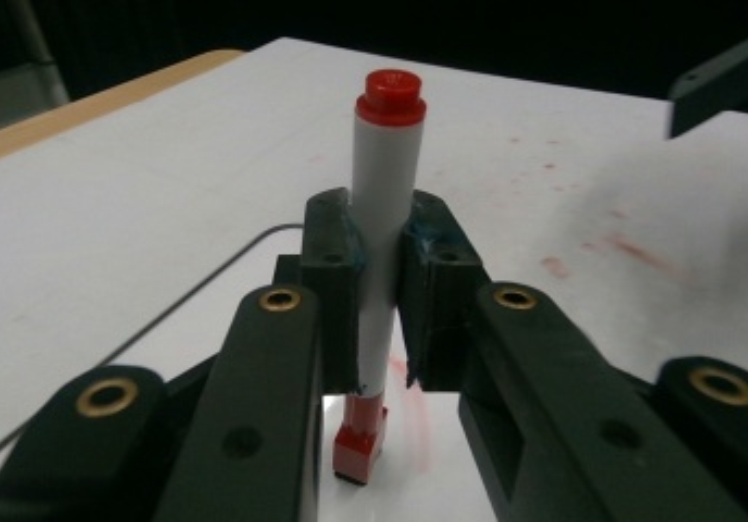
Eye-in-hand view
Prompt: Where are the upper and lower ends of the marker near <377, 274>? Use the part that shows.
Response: <393, 70> and <361, 483>

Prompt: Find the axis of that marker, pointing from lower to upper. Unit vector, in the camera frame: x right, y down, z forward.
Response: (0.06, -0.86, -0.50)

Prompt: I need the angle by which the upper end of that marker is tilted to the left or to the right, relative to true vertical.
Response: to the right by 1 degree

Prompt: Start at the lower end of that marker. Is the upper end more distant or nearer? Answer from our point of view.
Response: nearer

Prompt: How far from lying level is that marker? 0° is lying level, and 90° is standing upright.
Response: 80 degrees

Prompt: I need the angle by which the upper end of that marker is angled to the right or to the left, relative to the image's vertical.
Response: to the right by 4 degrees

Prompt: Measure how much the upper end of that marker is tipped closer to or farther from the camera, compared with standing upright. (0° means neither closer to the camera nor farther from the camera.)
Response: farther from the camera by 10 degrees

